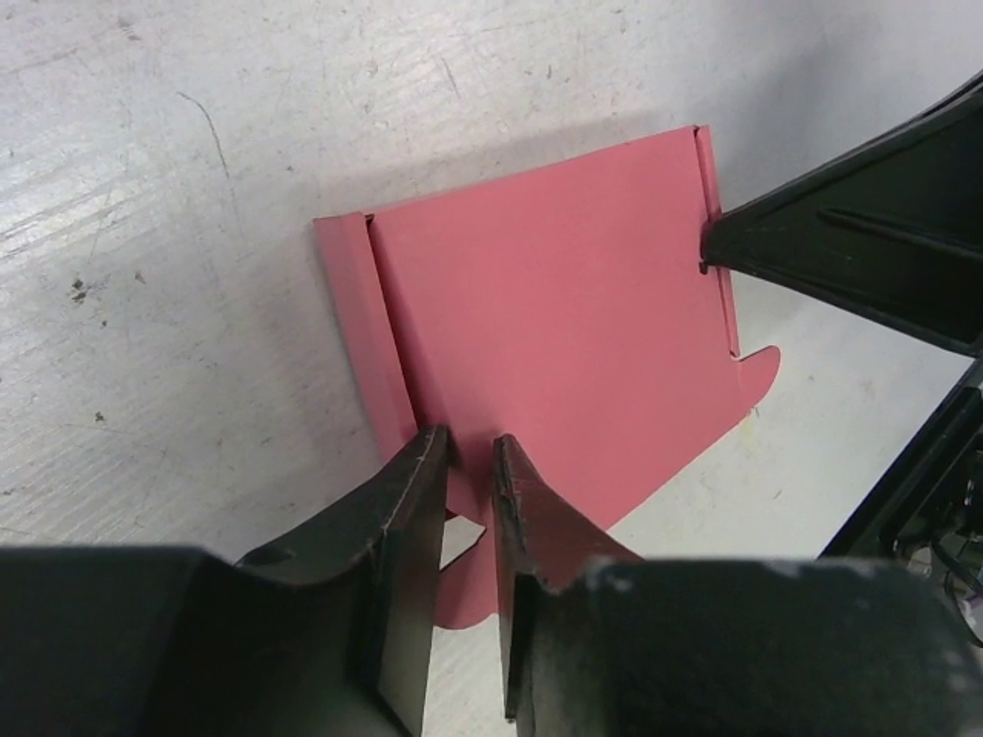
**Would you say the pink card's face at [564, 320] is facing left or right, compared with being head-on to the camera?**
right

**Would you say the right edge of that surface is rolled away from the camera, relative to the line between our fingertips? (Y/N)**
Y

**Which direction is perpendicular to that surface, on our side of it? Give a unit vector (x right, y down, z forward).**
[0.58, 0.05, -0.81]

